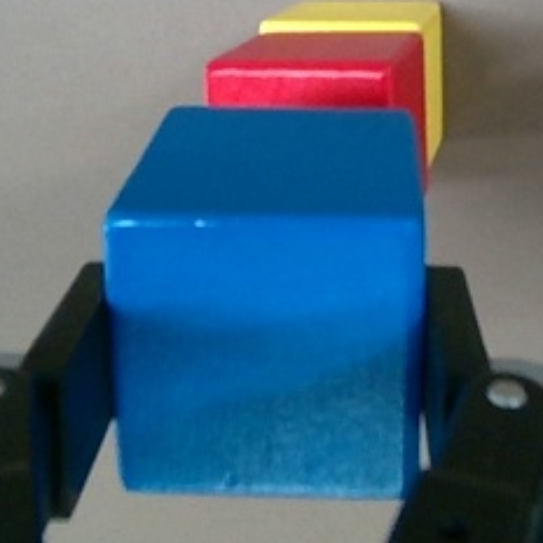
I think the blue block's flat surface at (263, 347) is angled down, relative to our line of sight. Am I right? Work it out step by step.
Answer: Normal (right, down, forward): x=-0.13, y=0.44, z=-0.89
Result: Yes
